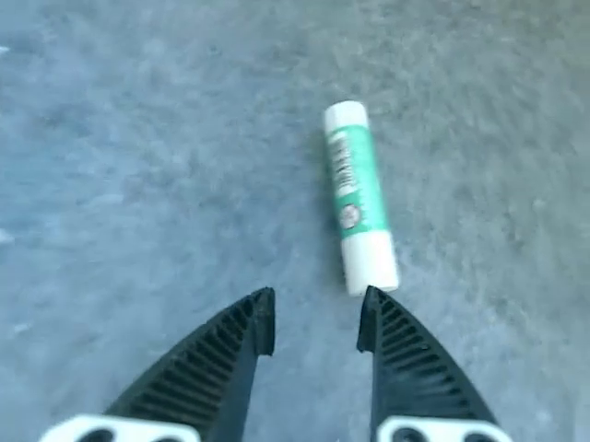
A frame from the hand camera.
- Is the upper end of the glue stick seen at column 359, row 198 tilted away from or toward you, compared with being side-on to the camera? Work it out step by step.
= Ends: upper column 342, row 102; lower column 375, row 292
Axis, lower to upper (right, down, forward): (-0.10, -0.93, 0.36)
Result: Away
